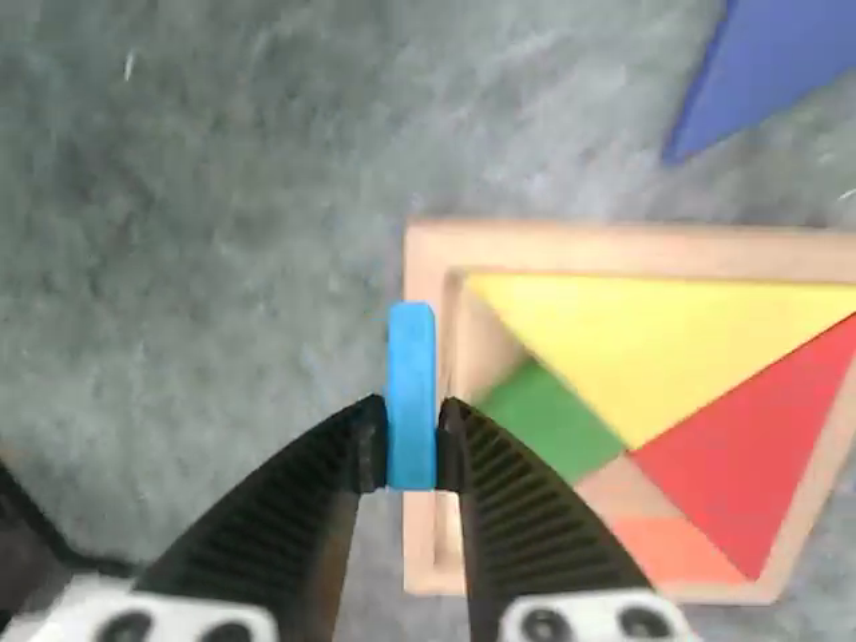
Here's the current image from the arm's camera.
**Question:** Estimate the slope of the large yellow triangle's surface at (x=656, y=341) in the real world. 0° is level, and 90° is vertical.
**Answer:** 1 degree

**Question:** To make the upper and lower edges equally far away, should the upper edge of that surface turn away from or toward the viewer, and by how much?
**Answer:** turn it 32 degrees away from the viewer

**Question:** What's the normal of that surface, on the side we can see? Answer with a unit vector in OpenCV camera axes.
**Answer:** x=-0.03, y=0.49, z=-0.87

